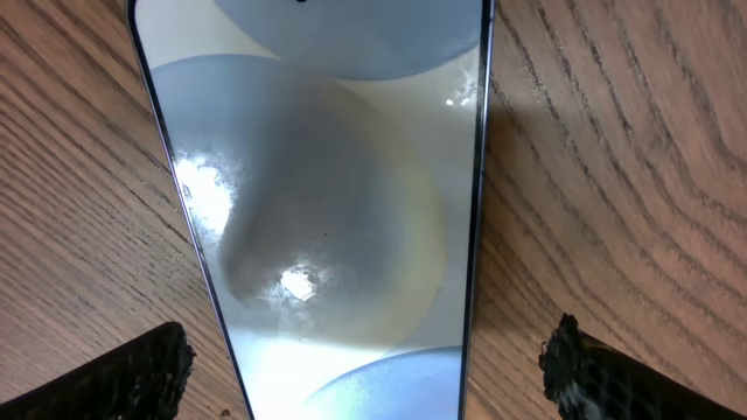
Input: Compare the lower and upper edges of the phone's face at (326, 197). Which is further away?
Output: lower
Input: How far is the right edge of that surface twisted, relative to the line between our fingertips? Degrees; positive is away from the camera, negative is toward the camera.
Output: -3
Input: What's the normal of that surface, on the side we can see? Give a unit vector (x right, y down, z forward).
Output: x=-0.06, y=0.41, z=-0.91
